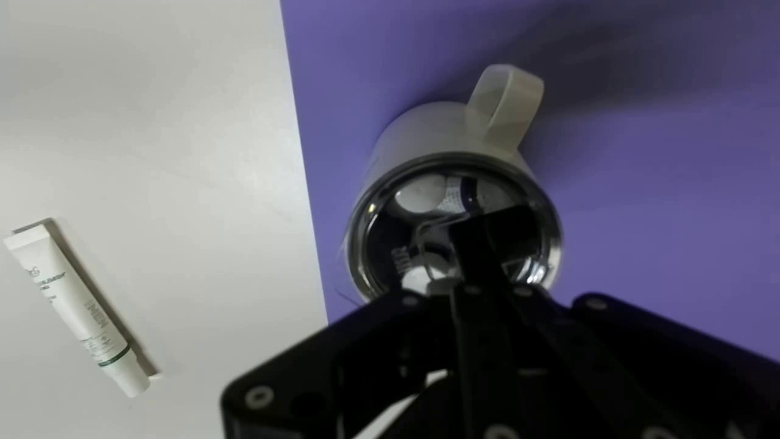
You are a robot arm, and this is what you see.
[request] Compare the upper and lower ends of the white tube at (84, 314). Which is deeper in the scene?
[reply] The lower end
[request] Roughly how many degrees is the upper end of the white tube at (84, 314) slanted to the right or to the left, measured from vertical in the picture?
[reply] 38 degrees to the left
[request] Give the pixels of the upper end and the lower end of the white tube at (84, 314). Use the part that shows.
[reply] (20, 231) and (143, 391)
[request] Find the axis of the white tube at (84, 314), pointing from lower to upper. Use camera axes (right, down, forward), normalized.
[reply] x=-0.35, y=-0.86, z=-0.36
